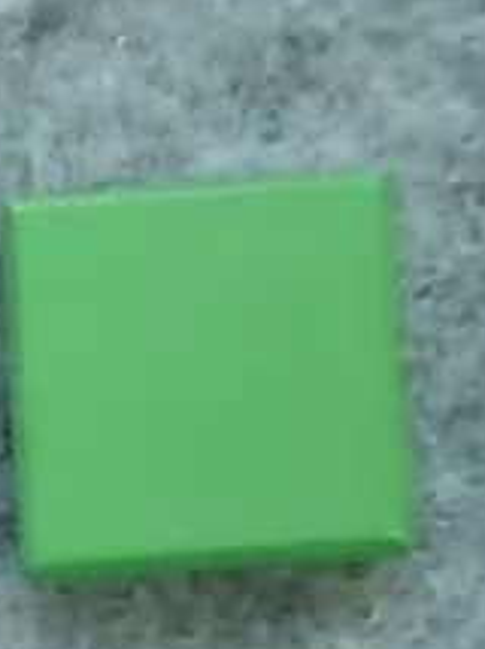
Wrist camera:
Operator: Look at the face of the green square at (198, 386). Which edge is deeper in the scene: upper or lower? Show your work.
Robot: Normal (right, down, forward): [0.10, -0.25, -0.96]
Result: Upper
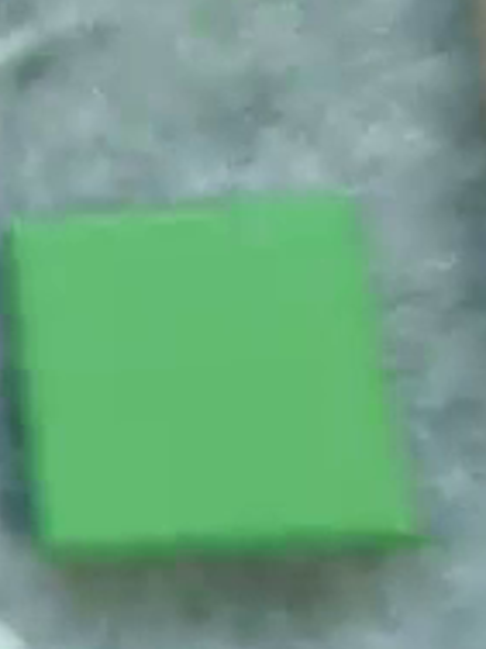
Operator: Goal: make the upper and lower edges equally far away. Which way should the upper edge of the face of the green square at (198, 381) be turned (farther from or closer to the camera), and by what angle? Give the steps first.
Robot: Normal (right, down, forward): [0.09, -0.21, -0.97]
Result: Turn it closer to the camera by 10°
